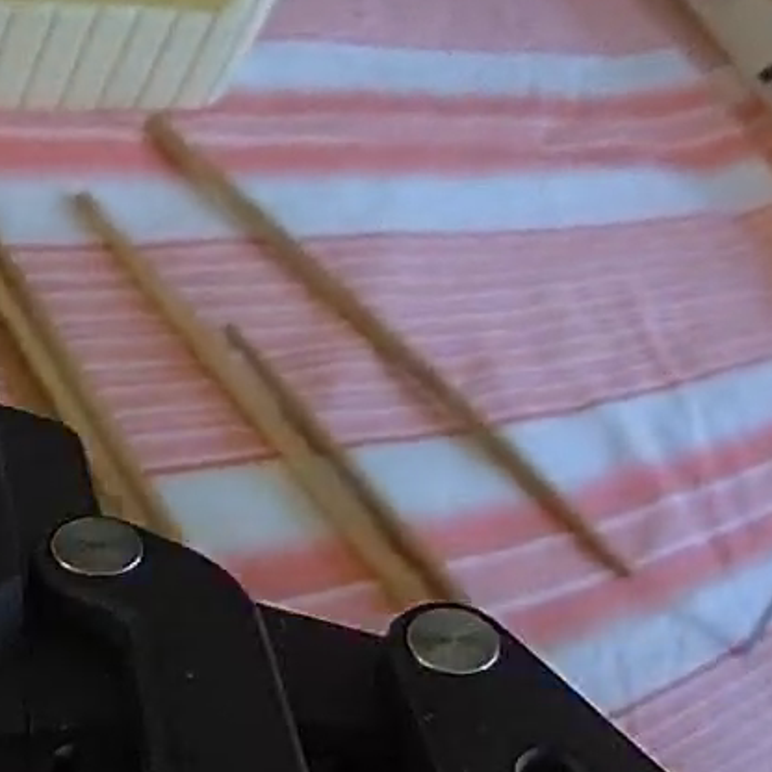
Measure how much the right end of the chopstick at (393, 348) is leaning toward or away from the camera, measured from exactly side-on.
1° away from the camera

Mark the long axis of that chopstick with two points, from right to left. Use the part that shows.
(630, 577) and (147, 121)

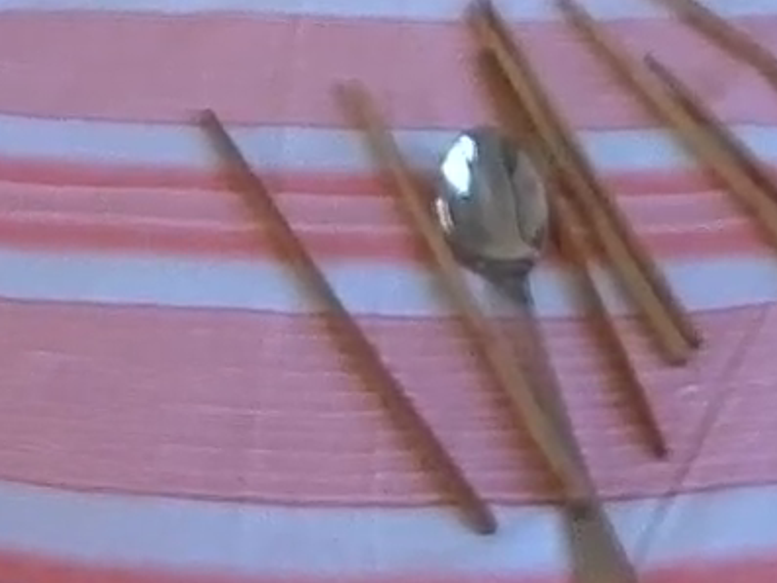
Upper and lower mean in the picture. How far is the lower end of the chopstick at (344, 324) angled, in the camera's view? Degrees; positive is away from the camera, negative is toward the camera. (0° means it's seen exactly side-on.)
-39

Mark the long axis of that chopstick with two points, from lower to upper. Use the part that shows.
(493, 532) and (202, 109)

